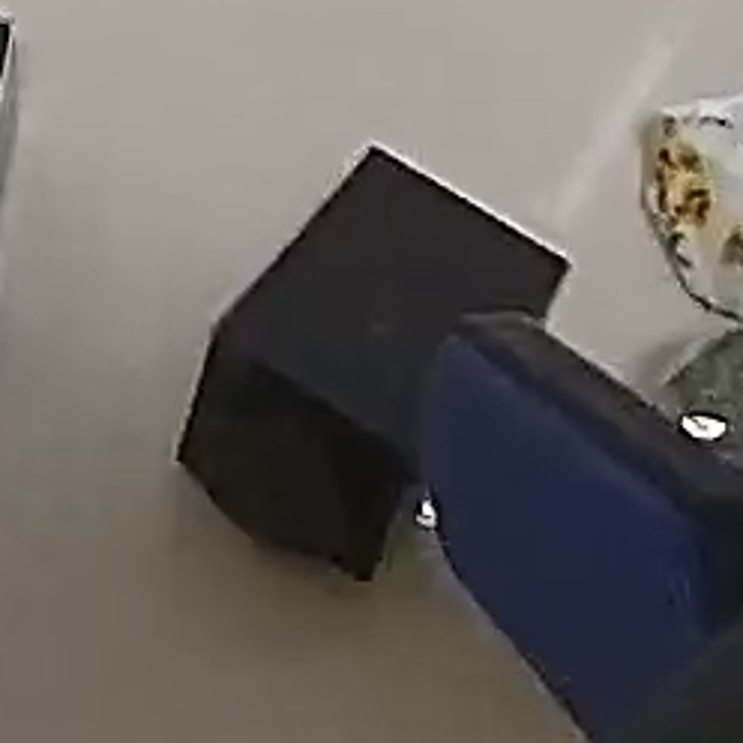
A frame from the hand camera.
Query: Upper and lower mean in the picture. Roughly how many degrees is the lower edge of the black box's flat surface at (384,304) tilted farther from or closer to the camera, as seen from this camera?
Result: 36° closer to the camera.
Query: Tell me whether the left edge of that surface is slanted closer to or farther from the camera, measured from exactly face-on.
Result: Closer to the camera.
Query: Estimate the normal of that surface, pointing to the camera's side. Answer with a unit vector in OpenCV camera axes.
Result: (0.16, -0.56, -0.81)
